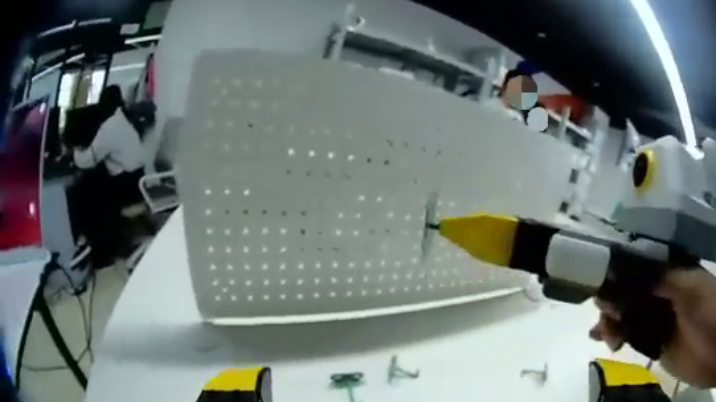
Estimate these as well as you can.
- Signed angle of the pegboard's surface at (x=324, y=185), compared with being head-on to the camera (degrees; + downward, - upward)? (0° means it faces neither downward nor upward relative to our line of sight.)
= 15
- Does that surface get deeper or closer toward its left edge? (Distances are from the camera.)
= Closer
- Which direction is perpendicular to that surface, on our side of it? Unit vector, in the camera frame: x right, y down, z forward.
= x=0.28, y=0.31, z=-0.91
